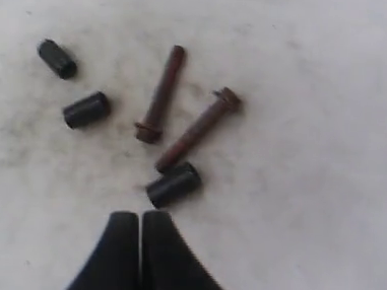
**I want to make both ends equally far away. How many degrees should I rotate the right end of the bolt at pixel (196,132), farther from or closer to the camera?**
Turn it 9 degrees farther from the camera

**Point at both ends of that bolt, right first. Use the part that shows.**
(235,94) and (158,171)

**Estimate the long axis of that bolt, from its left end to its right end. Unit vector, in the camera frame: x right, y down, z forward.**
[0.70, -0.69, -0.17]

